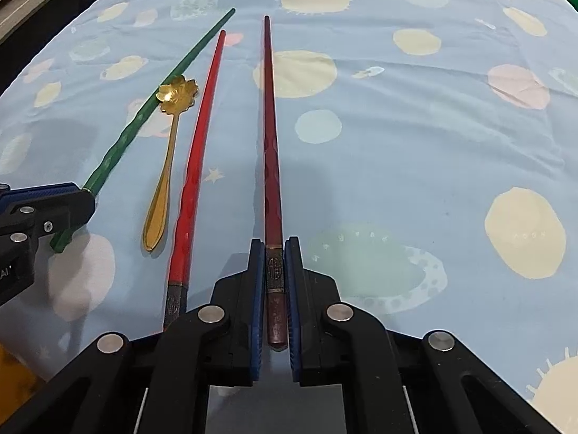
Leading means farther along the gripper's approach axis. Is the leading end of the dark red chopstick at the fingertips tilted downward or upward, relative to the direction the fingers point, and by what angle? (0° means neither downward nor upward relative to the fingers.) 36° up
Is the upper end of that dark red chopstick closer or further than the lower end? further
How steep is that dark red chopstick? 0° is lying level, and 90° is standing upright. 3°
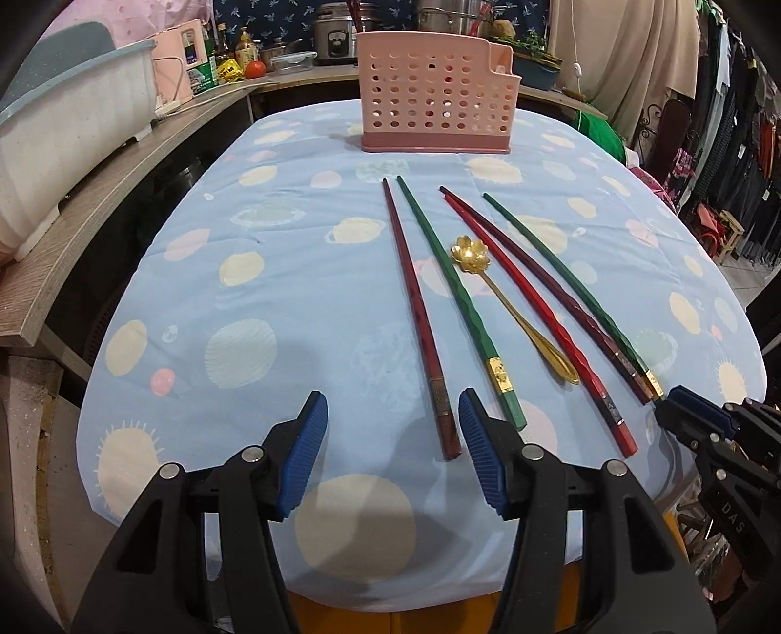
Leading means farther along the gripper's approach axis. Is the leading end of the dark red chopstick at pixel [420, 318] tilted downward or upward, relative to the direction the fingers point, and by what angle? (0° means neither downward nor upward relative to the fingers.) 38° up
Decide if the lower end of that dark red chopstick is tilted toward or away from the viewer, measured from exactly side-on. toward
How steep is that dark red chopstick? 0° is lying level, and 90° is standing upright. 0°
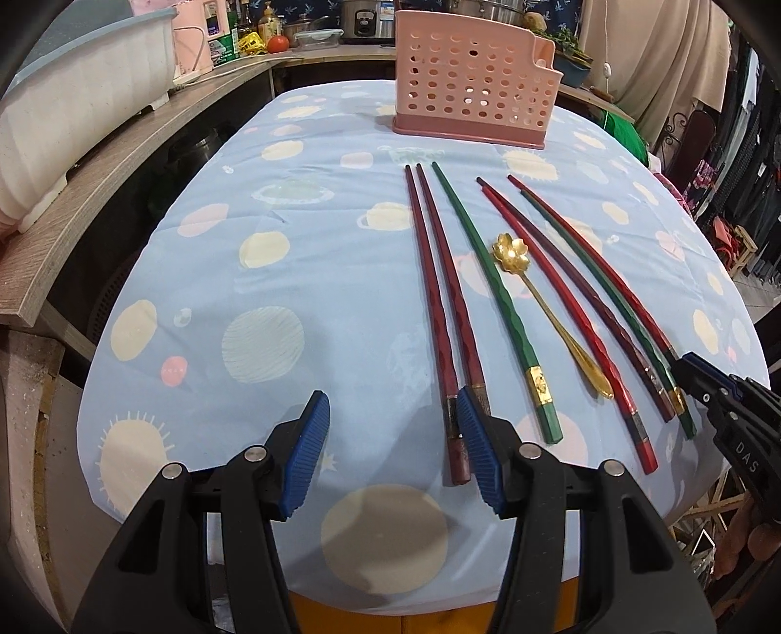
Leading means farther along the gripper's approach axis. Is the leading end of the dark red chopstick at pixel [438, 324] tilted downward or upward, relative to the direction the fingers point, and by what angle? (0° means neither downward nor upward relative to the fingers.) 42° up
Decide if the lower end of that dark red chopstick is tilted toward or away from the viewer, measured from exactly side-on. toward
